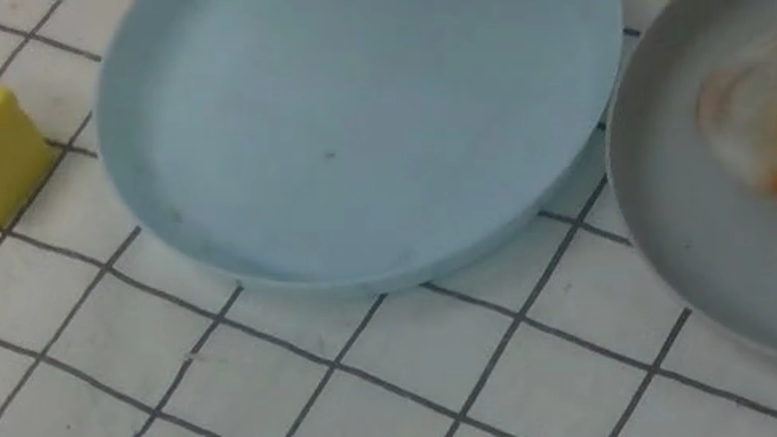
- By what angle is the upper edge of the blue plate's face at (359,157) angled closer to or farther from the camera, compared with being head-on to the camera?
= Farther by 42°.
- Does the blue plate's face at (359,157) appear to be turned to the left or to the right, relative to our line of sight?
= Left.
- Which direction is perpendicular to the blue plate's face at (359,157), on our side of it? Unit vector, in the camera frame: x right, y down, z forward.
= x=-0.23, y=-0.62, z=-0.75
